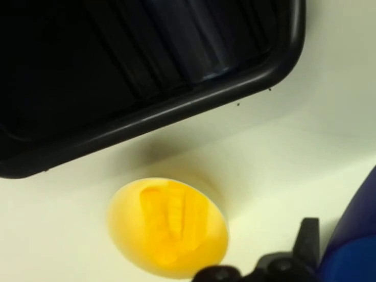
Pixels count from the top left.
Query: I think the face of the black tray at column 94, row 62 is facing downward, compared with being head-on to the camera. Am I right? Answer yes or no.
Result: yes
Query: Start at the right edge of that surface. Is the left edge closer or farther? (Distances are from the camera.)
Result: farther
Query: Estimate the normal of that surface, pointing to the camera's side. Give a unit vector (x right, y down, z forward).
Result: x=-0.33, y=0.38, z=-0.87
